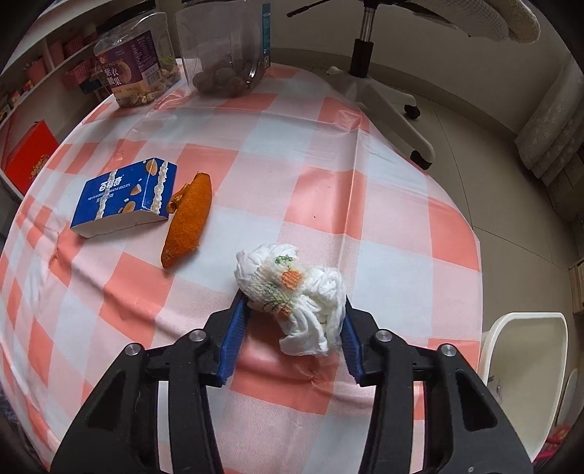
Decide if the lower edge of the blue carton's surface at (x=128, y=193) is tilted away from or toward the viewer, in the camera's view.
toward the viewer
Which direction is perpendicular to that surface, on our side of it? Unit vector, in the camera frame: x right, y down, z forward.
x=0.03, y=-0.46, z=-0.89
